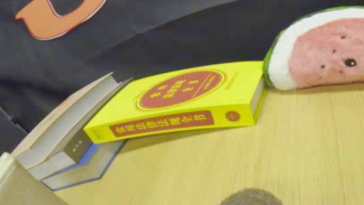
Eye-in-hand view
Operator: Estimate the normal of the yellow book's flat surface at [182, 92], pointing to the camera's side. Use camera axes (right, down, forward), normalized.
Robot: (-0.31, -0.84, -0.45)
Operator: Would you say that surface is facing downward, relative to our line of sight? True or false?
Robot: false
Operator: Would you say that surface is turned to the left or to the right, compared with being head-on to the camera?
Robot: left
